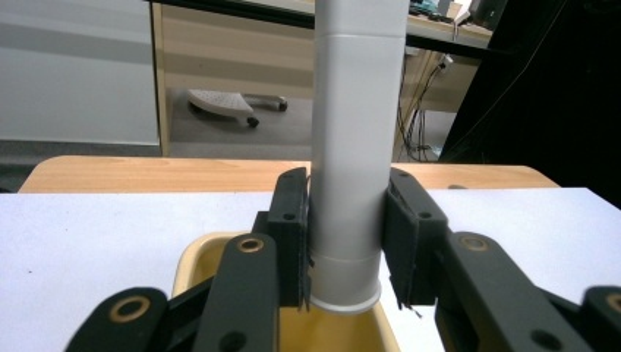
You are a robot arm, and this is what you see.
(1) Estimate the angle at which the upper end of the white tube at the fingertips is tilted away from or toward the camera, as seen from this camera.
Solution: 15 degrees toward the camera.
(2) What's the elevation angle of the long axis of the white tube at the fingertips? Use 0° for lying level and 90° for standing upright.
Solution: 69 degrees.
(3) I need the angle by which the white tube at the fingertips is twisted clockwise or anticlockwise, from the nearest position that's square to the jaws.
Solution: 1 degree clockwise.
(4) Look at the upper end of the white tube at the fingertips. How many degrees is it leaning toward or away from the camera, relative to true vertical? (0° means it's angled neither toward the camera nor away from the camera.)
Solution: 15 degrees away from the camera.
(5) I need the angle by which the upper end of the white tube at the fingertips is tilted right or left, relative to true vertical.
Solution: 15 degrees left.
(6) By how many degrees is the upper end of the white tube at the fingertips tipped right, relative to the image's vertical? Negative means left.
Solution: 3
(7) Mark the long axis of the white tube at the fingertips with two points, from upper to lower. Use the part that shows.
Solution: [359, 0] and [341, 312]
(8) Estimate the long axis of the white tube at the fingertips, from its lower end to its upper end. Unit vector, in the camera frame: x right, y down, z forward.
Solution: (0.02, -0.96, -0.26)
